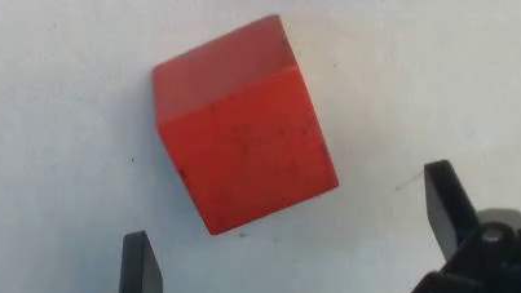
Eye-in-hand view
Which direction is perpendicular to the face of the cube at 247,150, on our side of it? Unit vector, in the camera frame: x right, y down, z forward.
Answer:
(0.13, 0.45, -0.88)
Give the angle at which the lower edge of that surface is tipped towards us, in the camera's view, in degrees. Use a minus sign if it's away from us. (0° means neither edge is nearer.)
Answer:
-27
